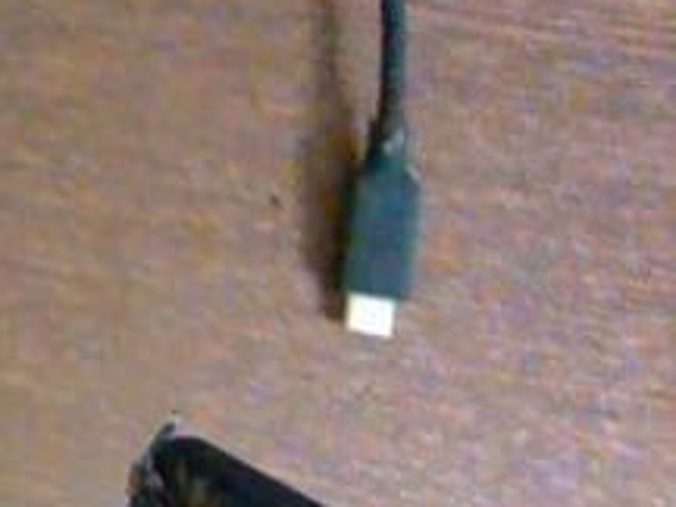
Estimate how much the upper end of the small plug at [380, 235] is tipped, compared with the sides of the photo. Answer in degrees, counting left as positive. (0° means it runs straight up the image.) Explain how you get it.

Ends: upper [391, 138]; lower [370, 333]
Result: -6

